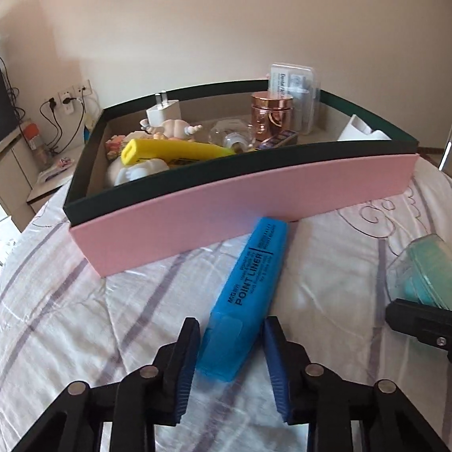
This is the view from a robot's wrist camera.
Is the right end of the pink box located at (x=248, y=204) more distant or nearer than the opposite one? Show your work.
Ends: right (x=421, y=169); left (x=78, y=258)
Axis, left to right (right, down, forward): (0.94, -0.27, 0.18)
Result: More distant
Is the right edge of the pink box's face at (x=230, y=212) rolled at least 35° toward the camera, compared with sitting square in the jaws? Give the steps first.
Normal (right, down, forward): (0.32, 0.62, -0.71)
Line between the fingertips: (1.00, 0.01, 0.00)
Result: No
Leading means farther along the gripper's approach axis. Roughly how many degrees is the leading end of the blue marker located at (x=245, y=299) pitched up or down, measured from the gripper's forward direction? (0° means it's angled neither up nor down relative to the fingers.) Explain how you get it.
Ends: upper (x=275, y=218); lower (x=212, y=378)
Axis, lower to upper (right, down, forward): (0.37, -0.67, 0.65)
Fingers: (0.00, -0.12, 0.99)
Result: 39° up
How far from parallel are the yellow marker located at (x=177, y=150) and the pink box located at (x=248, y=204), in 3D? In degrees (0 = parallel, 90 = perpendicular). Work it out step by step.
Ends: right (x=234, y=154); left (x=121, y=150)
Axis, left to right (right, down, forward): (0.69, -0.15, 0.71)
Other ends: right (x=421, y=169); left (x=78, y=258)
Other axis, left to right: (0.94, -0.27, 0.18)
Result: 35°
